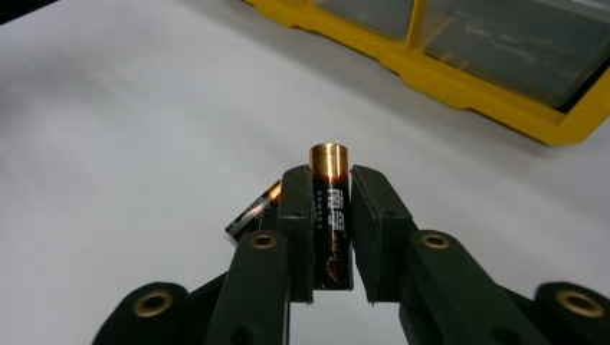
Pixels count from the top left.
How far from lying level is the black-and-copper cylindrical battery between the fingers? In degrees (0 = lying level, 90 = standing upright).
16°
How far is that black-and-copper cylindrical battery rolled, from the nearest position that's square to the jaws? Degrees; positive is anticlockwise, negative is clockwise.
1
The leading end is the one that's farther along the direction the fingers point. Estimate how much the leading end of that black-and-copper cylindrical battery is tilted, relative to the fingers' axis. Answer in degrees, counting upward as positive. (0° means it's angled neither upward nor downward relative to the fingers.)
54
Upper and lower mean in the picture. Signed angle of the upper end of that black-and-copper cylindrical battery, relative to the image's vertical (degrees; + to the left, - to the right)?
3
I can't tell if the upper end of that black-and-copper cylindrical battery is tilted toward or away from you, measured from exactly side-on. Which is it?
away
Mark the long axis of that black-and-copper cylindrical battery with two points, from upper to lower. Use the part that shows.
(328,143) and (335,289)
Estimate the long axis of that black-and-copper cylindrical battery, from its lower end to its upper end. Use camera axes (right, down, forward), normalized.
[-0.02, -0.95, 0.31]
